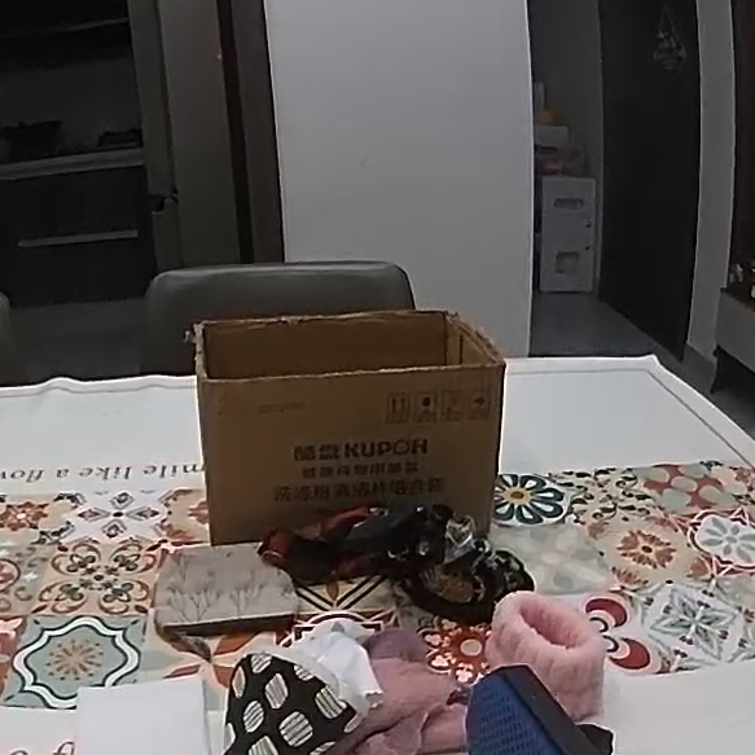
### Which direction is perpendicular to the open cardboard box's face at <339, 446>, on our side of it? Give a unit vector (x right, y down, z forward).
x=0.19, y=0.37, z=-0.91

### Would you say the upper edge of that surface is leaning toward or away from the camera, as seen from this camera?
toward the camera

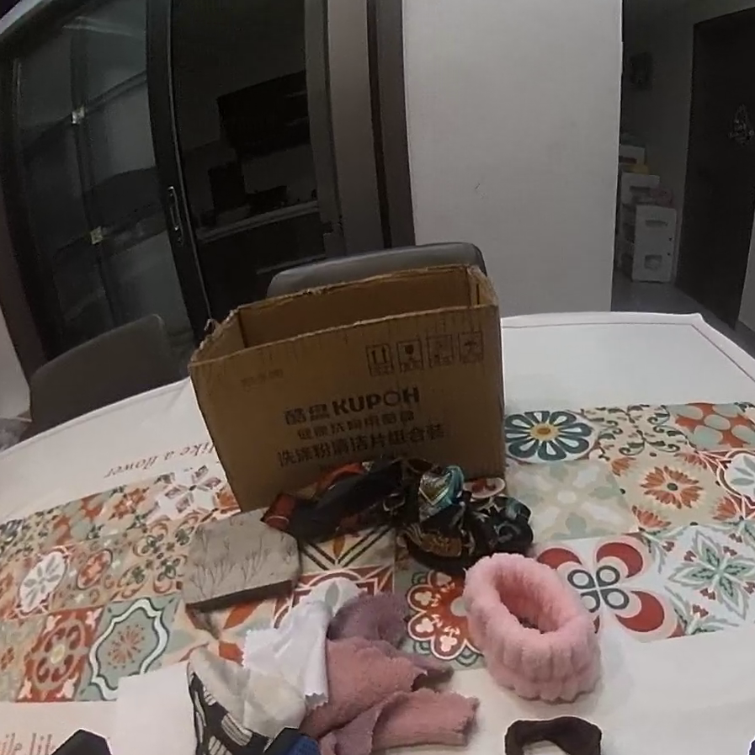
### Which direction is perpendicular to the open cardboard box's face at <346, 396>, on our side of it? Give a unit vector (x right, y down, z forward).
x=-0.03, y=0.42, z=-0.91

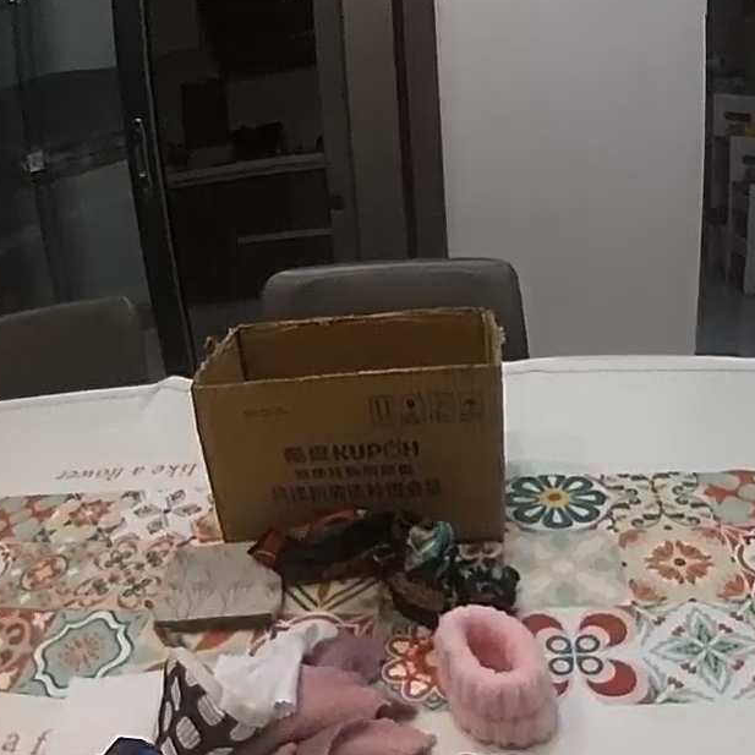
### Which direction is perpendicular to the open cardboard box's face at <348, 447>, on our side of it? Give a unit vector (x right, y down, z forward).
x=-0.09, y=0.38, z=-0.92

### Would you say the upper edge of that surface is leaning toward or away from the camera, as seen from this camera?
toward the camera

